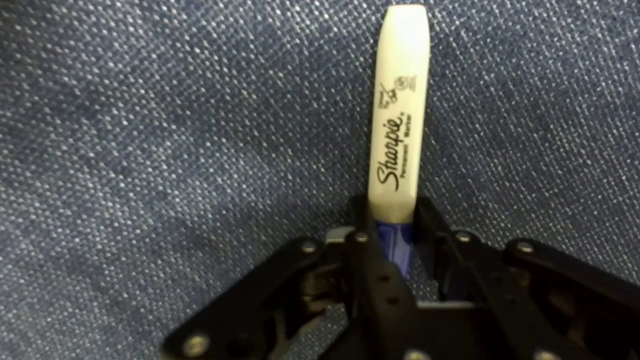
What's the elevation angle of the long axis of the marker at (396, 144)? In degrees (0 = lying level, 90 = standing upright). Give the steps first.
Ends: upper (404, 4); lower (388, 273)
Axis, lower to upper (right, down, forward): [-0.01, -0.95, -0.31]
Up: [-0.04, 0.37, -0.93]
Result: 4 deg
